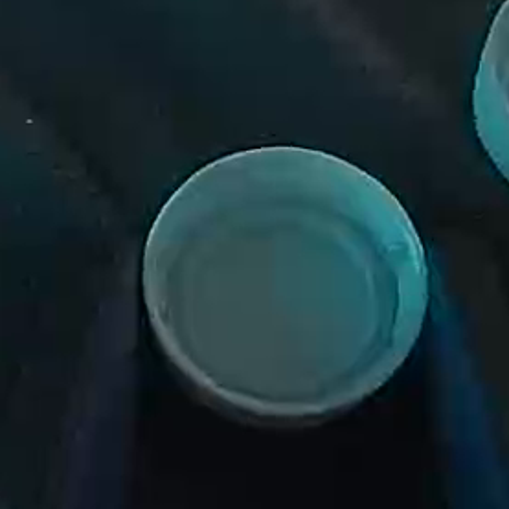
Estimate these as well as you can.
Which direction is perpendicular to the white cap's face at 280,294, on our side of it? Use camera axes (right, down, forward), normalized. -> x=-0.01, y=-0.29, z=-0.96
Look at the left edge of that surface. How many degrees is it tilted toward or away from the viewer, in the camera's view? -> toward by 1 degree
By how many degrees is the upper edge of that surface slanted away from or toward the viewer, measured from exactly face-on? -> away by 15 degrees
